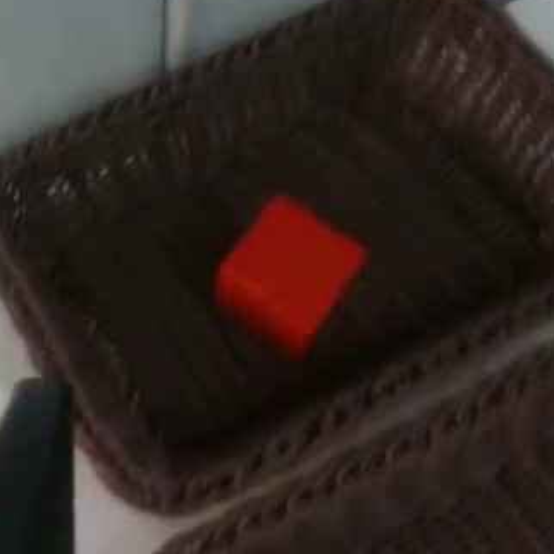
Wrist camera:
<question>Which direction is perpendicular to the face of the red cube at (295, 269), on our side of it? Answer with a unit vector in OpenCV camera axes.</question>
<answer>(0.10, -0.35, -0.93)</answer>
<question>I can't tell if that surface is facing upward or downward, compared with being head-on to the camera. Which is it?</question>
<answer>up</answer>
